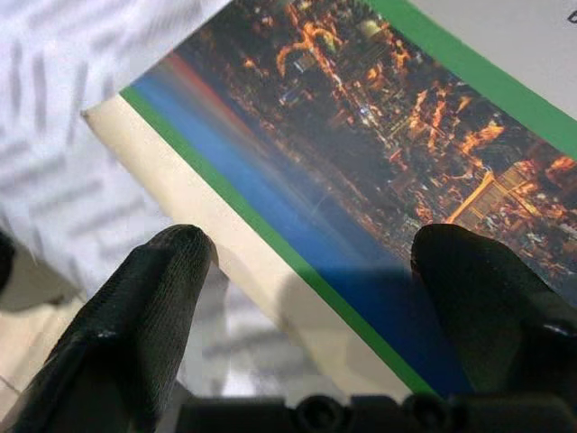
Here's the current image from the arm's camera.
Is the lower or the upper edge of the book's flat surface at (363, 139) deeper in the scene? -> the upper edge
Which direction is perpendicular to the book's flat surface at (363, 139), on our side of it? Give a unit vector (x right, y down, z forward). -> x=-0.08, y=-0.17, z=-0.98
